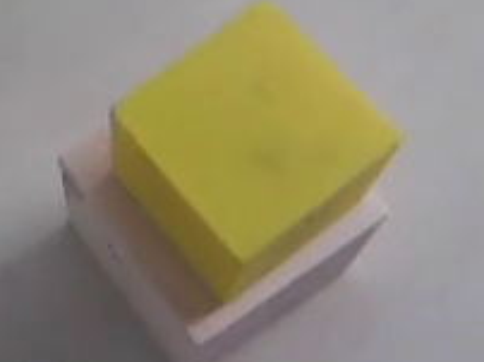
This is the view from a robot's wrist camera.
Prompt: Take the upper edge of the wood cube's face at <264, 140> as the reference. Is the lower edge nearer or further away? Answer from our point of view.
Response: Nearer

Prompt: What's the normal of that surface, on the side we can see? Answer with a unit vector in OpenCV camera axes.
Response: x=0.11, y=-0.29, z=-0.95

